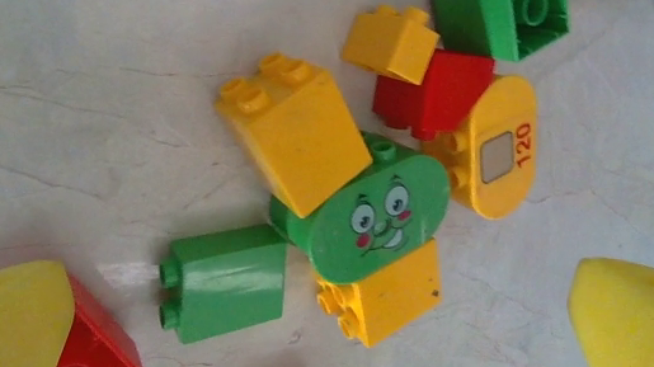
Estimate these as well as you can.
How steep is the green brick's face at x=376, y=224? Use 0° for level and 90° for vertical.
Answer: 1 deg.
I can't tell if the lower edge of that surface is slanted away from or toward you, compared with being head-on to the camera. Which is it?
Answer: Away from me.
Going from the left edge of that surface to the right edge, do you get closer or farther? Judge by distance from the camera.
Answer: Farther.
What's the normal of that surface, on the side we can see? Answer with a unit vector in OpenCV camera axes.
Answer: [0.51, 0.33, -0.79]
